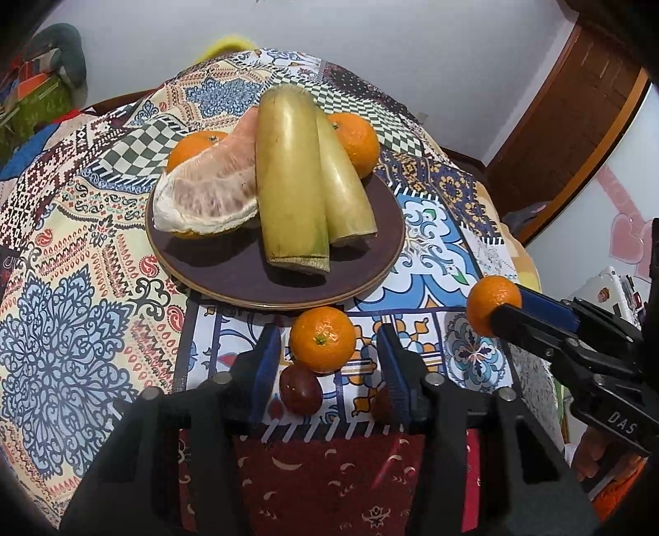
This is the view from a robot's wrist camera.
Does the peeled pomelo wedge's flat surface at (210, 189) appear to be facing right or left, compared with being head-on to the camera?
Right

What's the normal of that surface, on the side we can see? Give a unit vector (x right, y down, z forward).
[0.71, -0.06, -0.70]

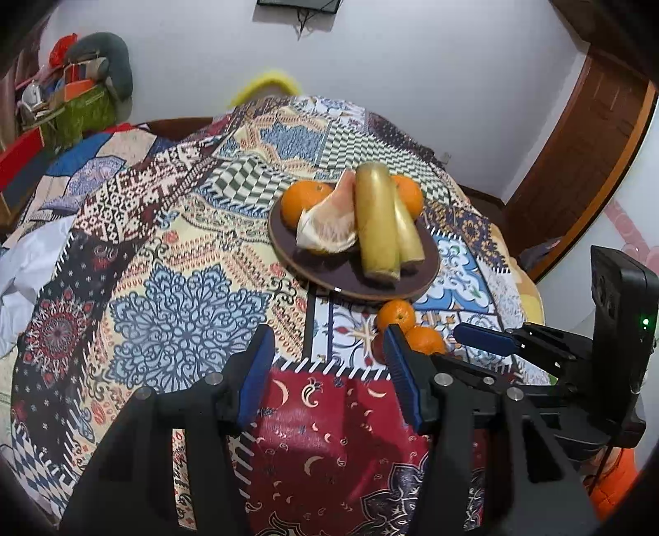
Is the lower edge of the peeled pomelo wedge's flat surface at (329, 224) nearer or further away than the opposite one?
Nearer

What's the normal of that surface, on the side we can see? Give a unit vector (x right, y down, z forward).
[0.65, -0.14, -0.74]

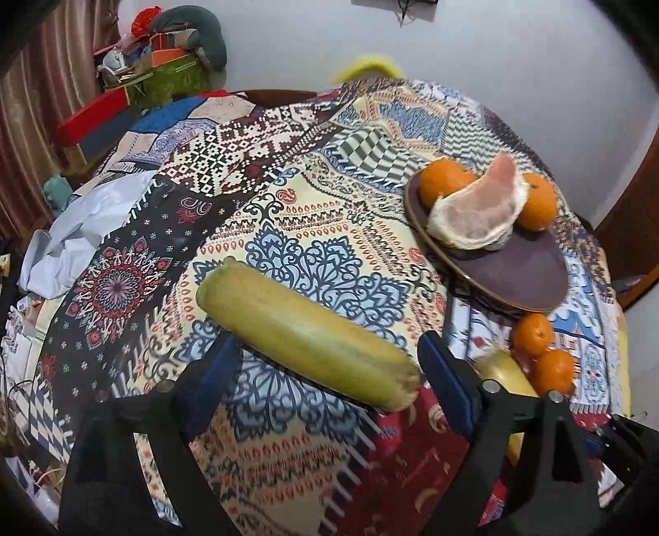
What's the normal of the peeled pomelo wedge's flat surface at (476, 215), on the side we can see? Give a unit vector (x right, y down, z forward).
[0.06, 0.14, -0.99]

